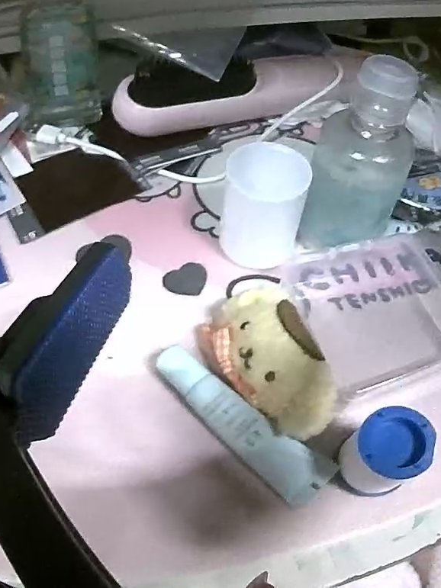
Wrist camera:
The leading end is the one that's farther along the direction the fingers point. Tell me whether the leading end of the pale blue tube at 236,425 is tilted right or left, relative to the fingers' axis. left
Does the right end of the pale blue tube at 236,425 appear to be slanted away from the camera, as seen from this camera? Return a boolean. false
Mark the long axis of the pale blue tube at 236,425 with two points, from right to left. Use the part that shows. 317,493 and 161,350
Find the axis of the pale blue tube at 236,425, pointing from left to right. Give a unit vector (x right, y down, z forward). [0.67, 0.65, -0.35]
